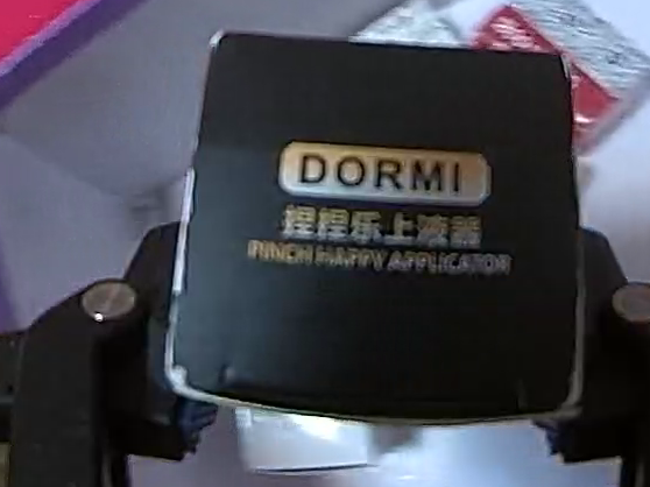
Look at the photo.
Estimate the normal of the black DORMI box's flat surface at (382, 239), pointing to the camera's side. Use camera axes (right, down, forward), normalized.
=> x=-0.03, y=-0.15, z=-0.99
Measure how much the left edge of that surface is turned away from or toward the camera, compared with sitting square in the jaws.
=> Toward the camera by 2°.
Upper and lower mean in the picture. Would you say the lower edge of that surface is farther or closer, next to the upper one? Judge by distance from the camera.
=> Closer.
